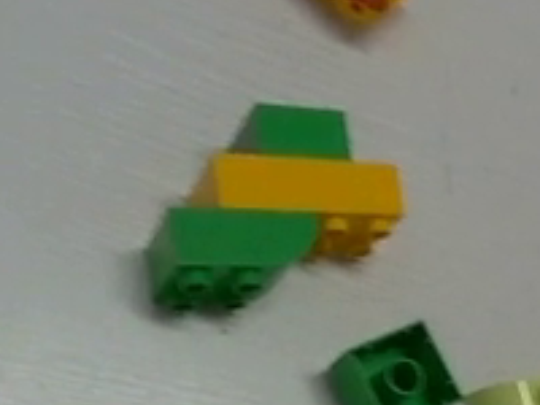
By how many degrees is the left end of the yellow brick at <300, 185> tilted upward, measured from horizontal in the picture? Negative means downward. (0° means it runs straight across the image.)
5
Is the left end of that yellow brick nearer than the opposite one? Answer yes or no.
yes
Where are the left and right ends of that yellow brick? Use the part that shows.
<191, 175> and <404, 195>
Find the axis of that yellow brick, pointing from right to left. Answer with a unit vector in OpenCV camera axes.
(-0.95, -0.07, -0.30)
